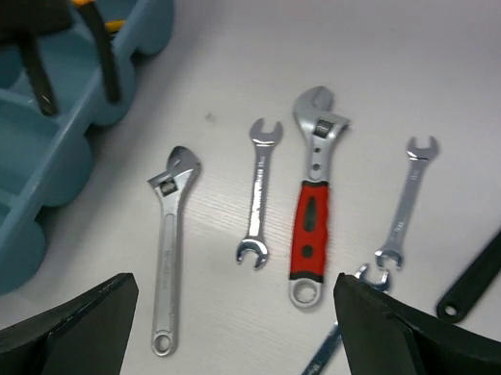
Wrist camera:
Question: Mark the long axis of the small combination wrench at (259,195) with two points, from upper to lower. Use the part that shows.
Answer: (267,119) and (250,269)

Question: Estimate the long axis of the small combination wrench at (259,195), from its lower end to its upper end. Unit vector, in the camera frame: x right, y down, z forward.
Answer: [0.11, -0.90, 0.41]

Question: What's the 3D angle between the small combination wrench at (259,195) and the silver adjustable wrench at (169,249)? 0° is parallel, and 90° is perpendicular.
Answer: 7 degrees.

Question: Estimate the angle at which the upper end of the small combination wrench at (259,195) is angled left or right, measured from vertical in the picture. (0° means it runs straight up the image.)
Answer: Right by 6 degrees.

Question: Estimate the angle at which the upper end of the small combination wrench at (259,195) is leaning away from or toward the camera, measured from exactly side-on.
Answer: Away from the camera by 24 degrees.

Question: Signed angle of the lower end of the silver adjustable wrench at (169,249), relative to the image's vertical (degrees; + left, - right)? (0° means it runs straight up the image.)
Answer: 3

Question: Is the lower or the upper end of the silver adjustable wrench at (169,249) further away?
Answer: The upper end.

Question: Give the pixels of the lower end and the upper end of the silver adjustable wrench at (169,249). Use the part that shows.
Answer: (163,356) and (175,145)

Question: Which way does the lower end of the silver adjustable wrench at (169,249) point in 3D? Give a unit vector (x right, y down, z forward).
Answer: [0.01, 0.91, -0.41]

